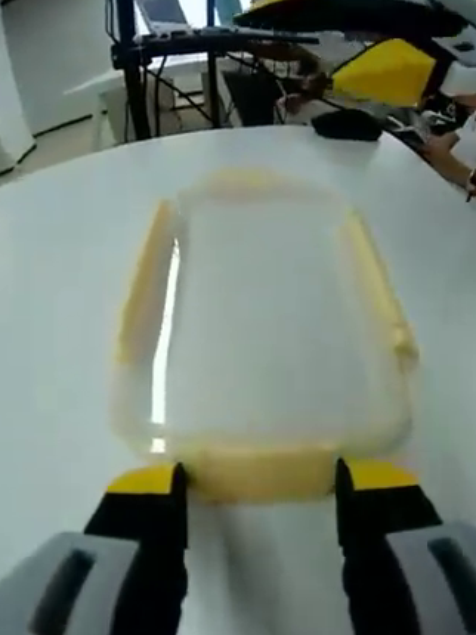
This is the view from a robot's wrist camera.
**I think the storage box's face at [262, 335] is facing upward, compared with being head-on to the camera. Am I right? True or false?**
True

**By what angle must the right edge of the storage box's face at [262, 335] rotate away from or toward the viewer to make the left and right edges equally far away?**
0°

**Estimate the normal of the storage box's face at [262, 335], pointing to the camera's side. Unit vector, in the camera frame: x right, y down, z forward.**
(-0.07, -0.60, -0.80)

